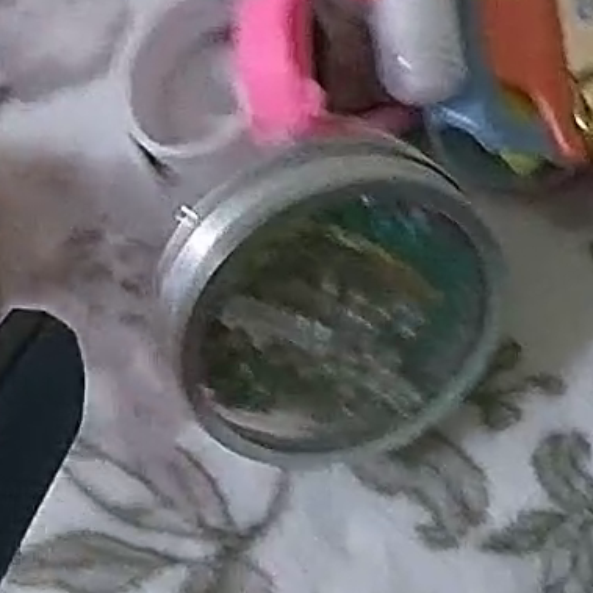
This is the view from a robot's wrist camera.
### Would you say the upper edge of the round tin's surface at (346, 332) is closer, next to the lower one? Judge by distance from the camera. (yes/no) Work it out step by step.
Normal (right, down, forward): x=0.23, y=0.56, z=-0.80
Result: Yes

